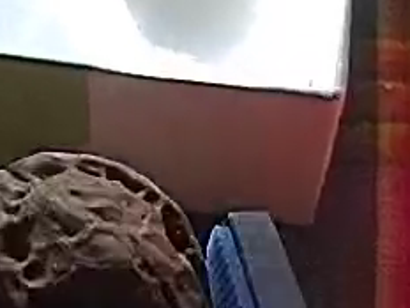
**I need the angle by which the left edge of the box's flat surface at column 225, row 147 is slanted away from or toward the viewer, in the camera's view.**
Away from the viewer by 9 degrees

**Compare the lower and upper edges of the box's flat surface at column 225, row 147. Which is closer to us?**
The upper edge

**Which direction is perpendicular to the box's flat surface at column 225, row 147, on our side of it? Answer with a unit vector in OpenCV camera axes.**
x=-0.10, y=0.81, z=-0.58

